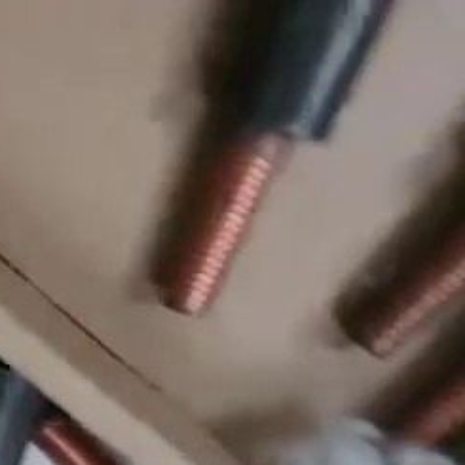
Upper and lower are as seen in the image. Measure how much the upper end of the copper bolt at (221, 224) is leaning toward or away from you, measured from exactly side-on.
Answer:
1° toward
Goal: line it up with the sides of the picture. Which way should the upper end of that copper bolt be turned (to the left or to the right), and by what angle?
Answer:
turn it 24° left
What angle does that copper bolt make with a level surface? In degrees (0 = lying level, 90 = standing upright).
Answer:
0°
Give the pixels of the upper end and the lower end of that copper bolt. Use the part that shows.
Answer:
(263, 129) and (182, 313)
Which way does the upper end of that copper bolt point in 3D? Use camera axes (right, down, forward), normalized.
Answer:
[0.36, -0.93, -0.02]
